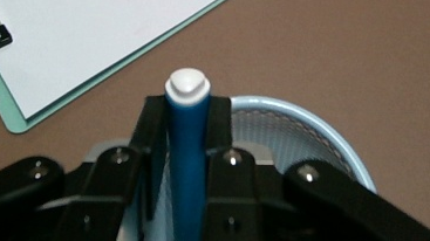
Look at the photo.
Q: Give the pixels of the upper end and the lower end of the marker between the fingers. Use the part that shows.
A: [186, 68] and [186, 240]
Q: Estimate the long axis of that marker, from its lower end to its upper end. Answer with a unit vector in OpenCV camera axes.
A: [0.01, -0.89, -0.45]
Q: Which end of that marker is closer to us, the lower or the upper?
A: Upper.
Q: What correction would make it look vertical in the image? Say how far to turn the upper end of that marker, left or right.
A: 0 degrees.
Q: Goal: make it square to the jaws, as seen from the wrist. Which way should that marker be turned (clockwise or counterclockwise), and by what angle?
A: Turn it 1 degree counterclockwise.
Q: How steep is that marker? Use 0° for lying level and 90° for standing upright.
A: 51 degrees.
